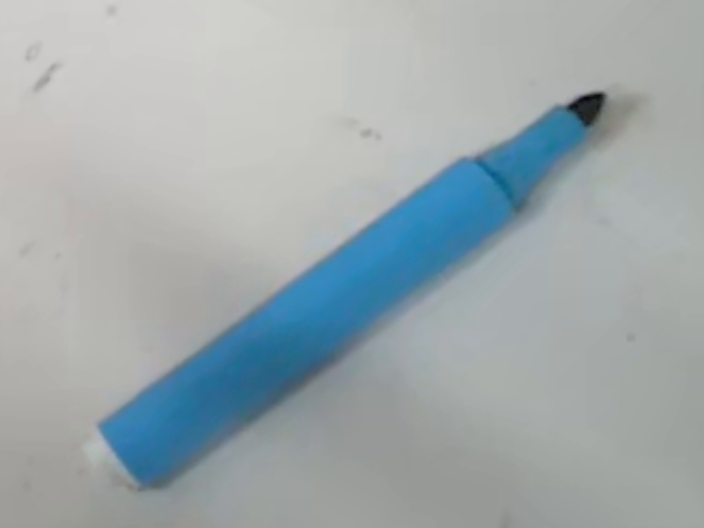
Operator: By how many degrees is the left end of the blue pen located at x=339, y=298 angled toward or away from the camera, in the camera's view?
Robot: 3 deg toward.
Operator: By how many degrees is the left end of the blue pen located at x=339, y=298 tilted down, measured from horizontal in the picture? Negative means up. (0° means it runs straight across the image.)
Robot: 37
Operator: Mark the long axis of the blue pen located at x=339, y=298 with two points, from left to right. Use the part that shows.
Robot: x=103, y=476 and x=605, y=98
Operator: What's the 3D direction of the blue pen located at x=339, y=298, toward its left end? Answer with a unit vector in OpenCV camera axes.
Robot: (-0.78, 0.63, -0.06)
